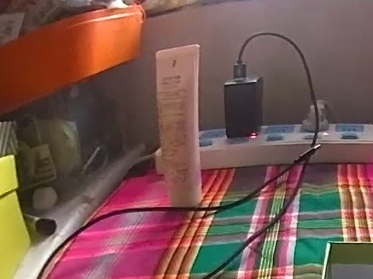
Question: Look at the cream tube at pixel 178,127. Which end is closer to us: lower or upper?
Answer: the upper end

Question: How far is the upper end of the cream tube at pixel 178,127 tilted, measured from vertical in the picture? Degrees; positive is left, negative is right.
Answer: 2

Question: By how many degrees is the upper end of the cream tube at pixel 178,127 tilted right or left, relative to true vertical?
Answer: right by 3°

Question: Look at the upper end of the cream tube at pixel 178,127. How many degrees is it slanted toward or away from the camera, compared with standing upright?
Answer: away from the camera by 5°

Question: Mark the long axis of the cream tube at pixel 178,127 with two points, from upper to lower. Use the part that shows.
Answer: 178,46 and 184,209

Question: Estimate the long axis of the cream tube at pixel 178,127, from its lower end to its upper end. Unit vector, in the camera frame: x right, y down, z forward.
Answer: (-0.11, -0.98, -0.17)

